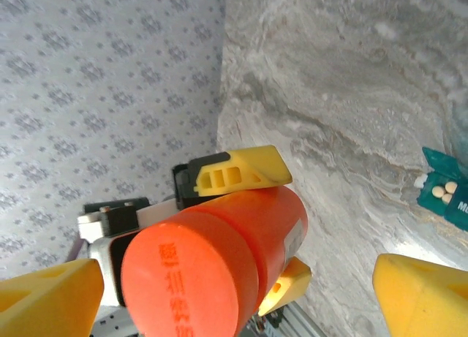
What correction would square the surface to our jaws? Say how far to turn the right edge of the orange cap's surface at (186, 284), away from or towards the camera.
Turn it 24 deg away from the camera

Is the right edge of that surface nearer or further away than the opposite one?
Nearer

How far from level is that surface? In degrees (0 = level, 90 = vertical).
37 deg

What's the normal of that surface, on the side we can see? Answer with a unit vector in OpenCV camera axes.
x=-0.42, y=0.07, z=-0.91

